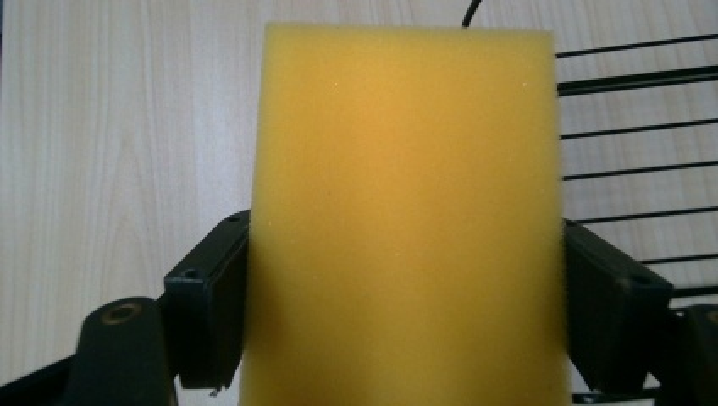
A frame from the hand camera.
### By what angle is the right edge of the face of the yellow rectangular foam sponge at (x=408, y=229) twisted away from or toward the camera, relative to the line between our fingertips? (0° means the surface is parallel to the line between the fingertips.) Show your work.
Normal (right, down, forward): [-0.01, -0.07, -1.00]
Line between the fingertips: [1.00, 0.01, 0.01]
Result: 1 degree toward the camera

